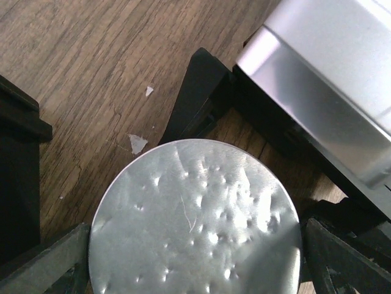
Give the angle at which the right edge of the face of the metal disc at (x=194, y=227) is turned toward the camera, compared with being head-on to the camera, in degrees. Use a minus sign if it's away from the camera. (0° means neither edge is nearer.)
-6
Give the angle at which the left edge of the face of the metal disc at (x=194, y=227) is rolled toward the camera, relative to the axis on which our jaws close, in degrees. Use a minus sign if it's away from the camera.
7
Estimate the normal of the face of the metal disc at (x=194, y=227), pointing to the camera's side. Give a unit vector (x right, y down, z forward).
x=0.11, y=-0.38, z=-0.92
